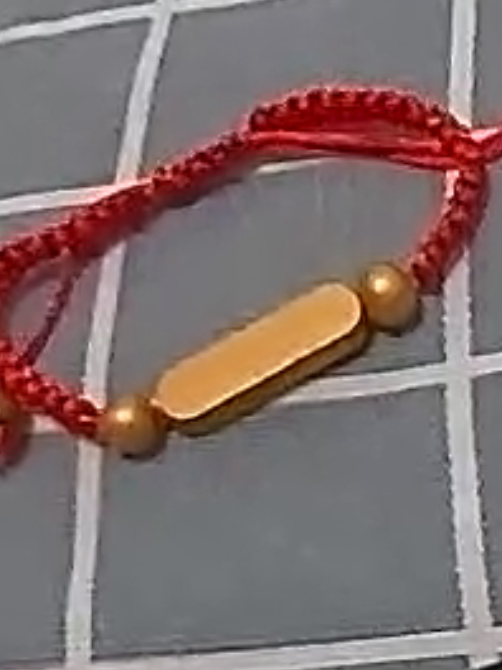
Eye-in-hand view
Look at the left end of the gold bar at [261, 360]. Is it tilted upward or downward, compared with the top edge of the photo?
Downward
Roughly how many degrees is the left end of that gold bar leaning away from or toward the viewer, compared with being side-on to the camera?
1° away from the viewer
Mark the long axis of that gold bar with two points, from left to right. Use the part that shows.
[157, 417] and [365, 304]
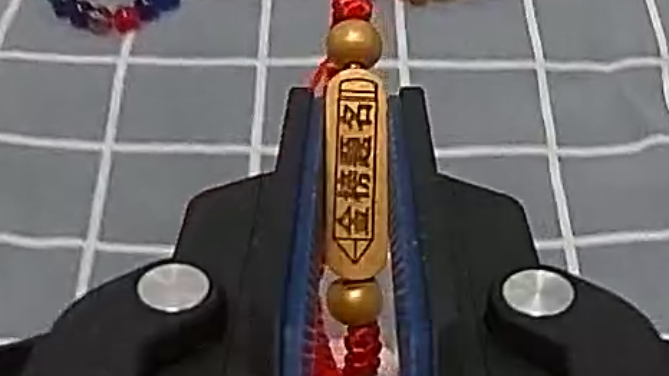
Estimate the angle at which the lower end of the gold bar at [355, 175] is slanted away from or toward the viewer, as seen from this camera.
4° away from the viewer
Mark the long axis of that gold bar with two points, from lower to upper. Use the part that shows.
[356, 280] and [354, 69]
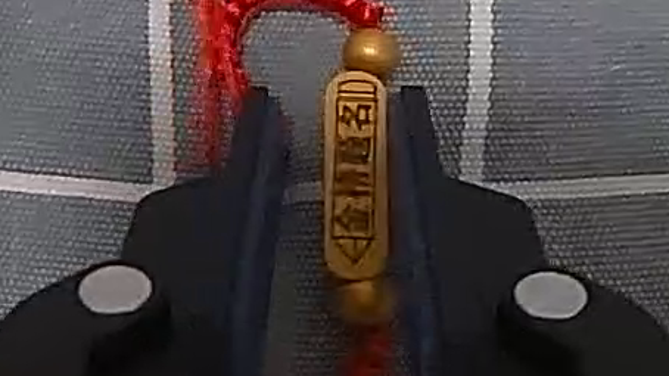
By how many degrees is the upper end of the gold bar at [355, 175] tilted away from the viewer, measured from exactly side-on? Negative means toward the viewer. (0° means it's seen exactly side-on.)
3
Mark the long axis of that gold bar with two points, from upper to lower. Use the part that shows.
[353, 69] and [357, 280]
